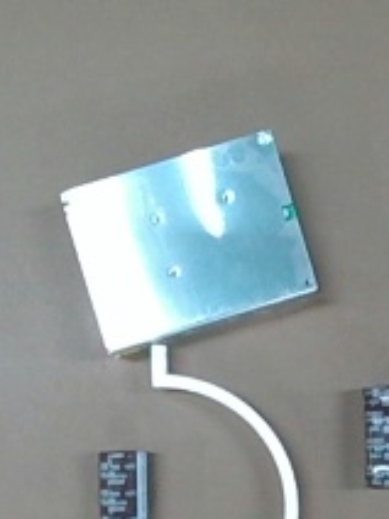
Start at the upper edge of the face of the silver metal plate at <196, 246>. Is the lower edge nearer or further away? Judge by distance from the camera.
Nearer.
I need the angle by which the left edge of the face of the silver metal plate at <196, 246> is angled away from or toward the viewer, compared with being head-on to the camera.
Away from the viewer by 2 degrees.
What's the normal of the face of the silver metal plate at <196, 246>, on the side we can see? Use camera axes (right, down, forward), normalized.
(-0.04, -0.16, -0.99)
